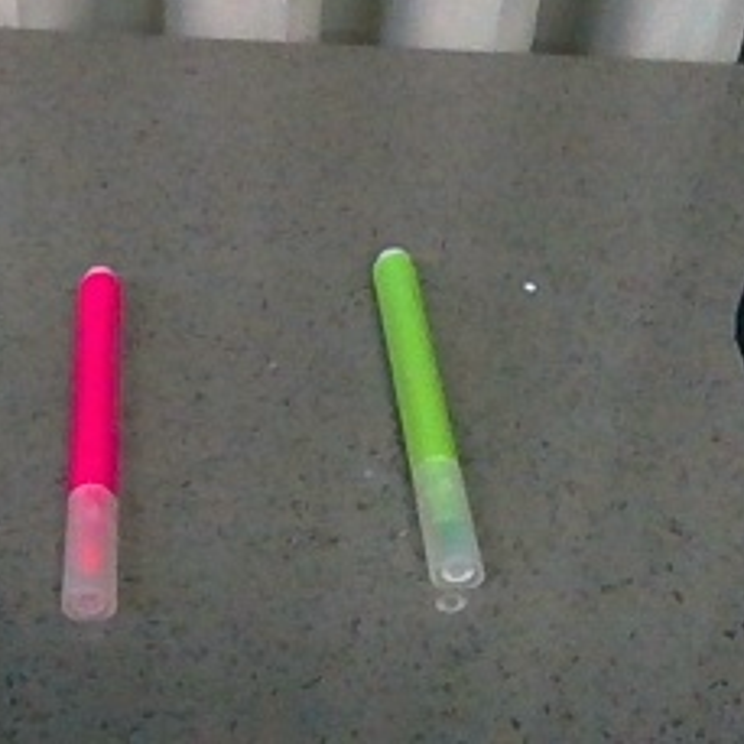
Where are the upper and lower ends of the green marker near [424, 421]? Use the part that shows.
[388, 248] and [464, 608]
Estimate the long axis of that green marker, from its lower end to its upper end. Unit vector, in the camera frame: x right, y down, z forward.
(-0.11, -0.74, 0.66)
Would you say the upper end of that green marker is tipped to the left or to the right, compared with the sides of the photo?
To the left
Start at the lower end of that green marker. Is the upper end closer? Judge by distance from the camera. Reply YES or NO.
NO
